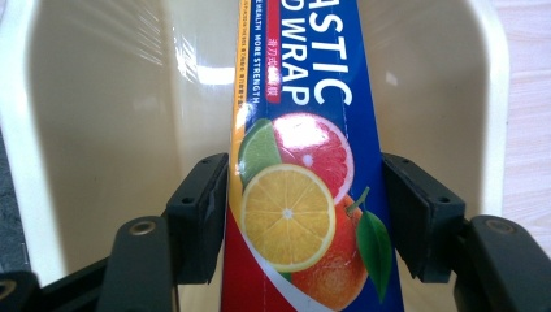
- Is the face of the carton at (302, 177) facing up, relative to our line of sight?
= yes
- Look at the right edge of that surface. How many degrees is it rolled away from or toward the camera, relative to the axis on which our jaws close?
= 3 deg away
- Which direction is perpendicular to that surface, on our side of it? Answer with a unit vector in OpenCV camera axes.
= (0.04, -0.30, -0.95)
